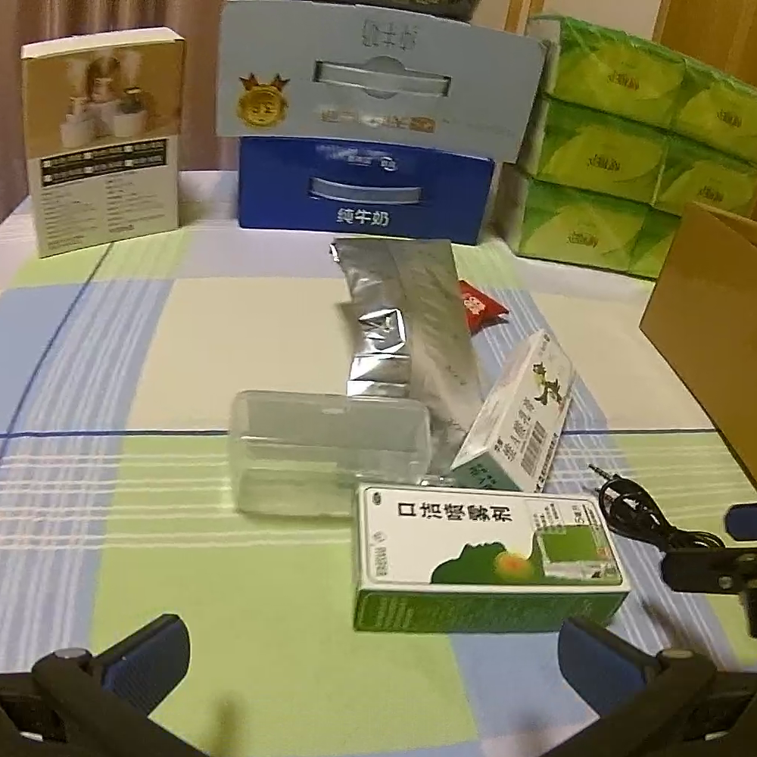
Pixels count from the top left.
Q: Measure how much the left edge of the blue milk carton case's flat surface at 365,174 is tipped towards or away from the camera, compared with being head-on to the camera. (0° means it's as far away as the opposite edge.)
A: towards the camera by 6°
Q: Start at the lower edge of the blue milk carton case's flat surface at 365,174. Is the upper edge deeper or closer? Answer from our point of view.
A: closer
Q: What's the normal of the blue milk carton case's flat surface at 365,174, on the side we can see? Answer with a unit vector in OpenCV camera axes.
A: [0.12, 0.58, -0.80]
